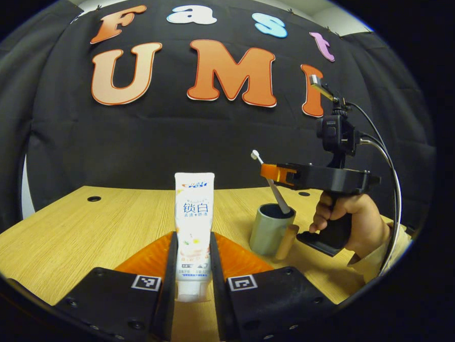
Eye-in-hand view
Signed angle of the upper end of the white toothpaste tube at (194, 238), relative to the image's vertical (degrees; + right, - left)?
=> 0
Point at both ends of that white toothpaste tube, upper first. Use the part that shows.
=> (194, 172) and (193, 302)
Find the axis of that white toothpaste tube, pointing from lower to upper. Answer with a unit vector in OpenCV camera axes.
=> [-0.10, -0.89, 0.44]
